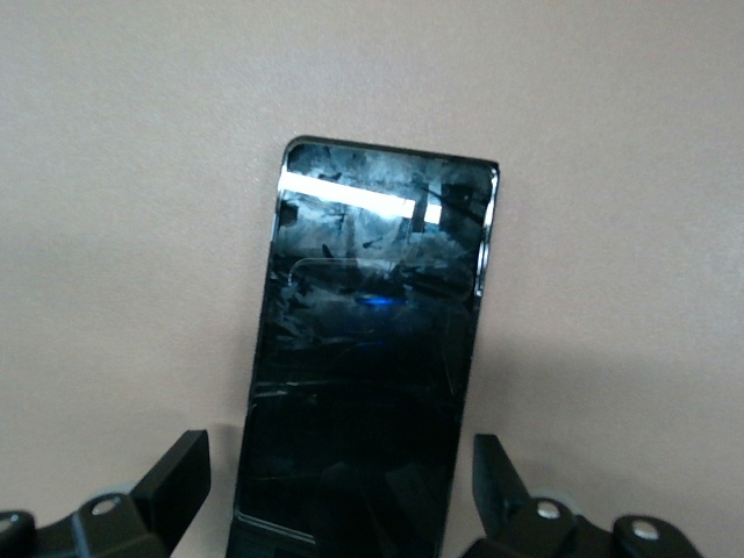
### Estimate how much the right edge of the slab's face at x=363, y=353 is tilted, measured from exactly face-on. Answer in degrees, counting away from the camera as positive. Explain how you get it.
Normal (right, down, forward): (-0.05, 0.00, -1.00)
Result: -4

